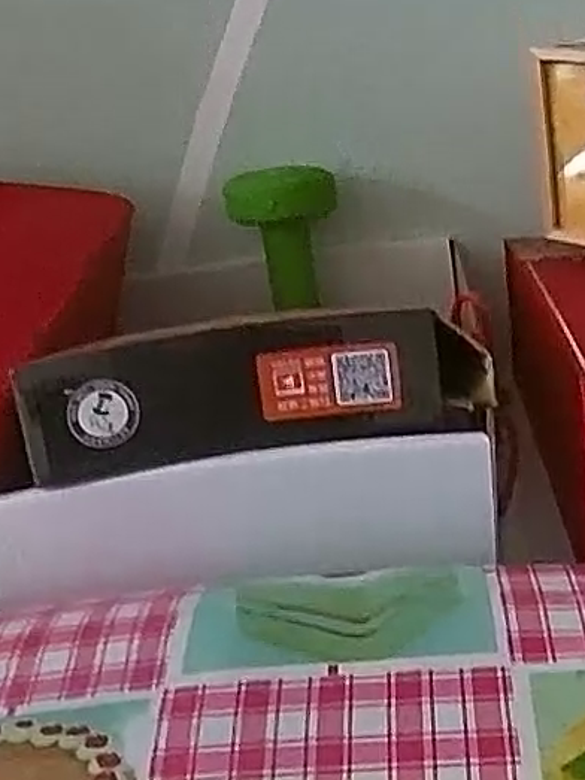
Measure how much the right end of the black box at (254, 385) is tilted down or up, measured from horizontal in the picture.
up by 8°

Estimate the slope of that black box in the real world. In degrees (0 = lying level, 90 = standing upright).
3°

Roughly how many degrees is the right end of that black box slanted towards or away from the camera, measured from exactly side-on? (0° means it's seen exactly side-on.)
towards by 3°

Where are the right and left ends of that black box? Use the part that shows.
(490, 365) and (21, 429)

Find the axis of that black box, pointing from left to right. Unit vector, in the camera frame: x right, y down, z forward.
[0.99, -0.13, -0.01]

